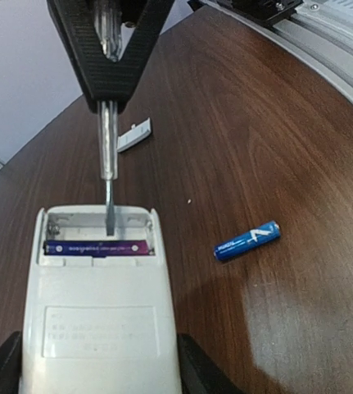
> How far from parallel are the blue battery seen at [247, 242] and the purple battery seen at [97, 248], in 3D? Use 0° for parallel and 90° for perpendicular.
46°.
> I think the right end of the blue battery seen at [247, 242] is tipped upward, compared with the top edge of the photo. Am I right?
Yes.
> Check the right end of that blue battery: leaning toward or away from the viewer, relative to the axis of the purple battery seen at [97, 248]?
Toward the viewer.
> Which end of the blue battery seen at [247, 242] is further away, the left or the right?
The left end.
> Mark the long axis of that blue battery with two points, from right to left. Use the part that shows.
[279, 226] and [214, 256]
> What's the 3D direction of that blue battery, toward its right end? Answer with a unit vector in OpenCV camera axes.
[0.84, -0.45, -0.30]
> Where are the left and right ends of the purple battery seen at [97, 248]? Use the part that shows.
[43, 248] and [151, 247]
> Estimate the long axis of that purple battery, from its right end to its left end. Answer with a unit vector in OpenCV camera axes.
[-0.94, 0.00, -0.33]
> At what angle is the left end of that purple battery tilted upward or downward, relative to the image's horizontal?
Downward by 1°.
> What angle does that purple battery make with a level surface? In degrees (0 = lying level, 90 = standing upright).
44°.
